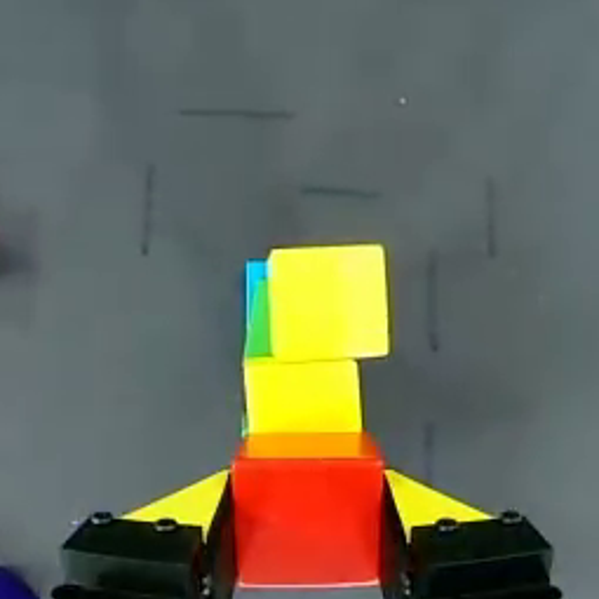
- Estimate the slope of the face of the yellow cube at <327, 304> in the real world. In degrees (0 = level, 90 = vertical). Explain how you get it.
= Normal (right, down, forward): (0.04, -0.01, -1.00)
Up: (0.08, -0.05, -1.00)
Result: 3°
